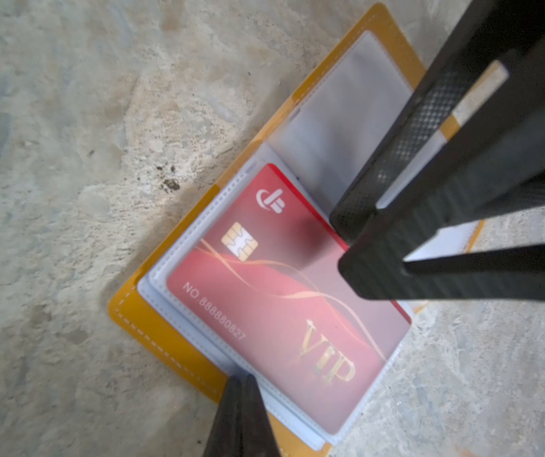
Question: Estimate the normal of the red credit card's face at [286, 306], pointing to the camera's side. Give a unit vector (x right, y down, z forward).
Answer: x=0.34, y=-0.08, z=-0.94

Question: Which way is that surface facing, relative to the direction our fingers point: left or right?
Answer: right

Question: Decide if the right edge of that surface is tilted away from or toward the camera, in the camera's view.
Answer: away

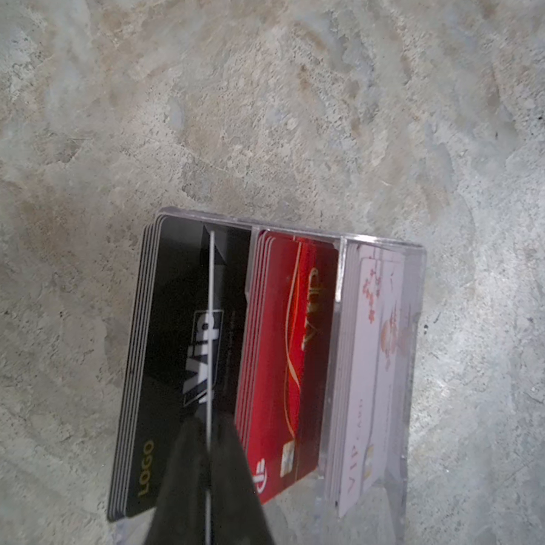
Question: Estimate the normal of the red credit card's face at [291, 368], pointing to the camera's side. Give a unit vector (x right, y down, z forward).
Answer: x=0.82, y=0.14, z=-0.55

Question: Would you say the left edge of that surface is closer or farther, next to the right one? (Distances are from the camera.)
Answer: closer

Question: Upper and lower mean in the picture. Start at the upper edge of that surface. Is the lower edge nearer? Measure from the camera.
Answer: no

